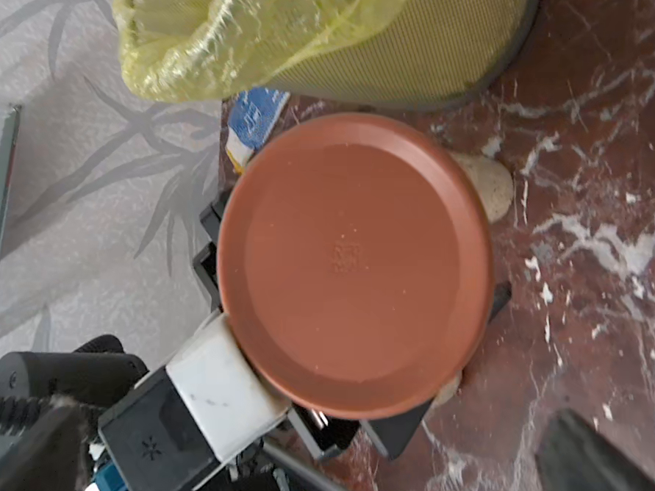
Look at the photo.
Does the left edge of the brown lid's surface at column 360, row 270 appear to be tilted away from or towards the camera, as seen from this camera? Away from the camera
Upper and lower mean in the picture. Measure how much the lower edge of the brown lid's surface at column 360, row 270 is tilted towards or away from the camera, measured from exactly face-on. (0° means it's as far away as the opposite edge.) 6 degrees away from the camera
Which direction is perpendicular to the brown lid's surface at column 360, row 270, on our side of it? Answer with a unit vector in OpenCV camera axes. [-0.22, 0.06, -0.97]
